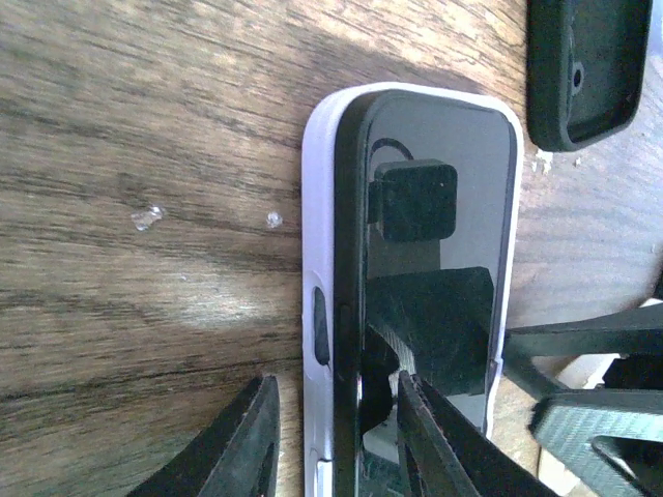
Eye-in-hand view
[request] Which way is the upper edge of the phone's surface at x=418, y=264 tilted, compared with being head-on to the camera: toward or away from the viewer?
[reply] toward the viewer
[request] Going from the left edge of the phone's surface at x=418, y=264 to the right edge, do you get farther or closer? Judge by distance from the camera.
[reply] farther
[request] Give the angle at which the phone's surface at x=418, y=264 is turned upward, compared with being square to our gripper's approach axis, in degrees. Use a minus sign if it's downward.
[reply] 11
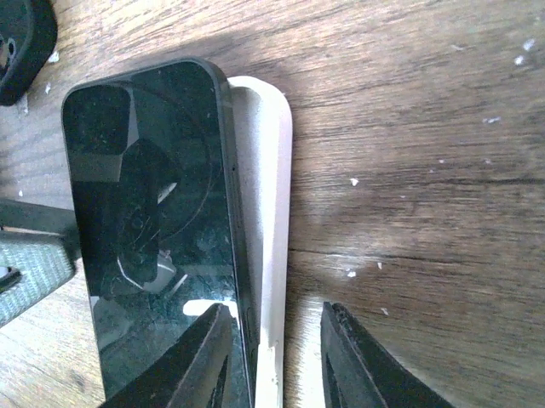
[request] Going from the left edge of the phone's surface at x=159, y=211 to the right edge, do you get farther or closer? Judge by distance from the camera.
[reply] closer
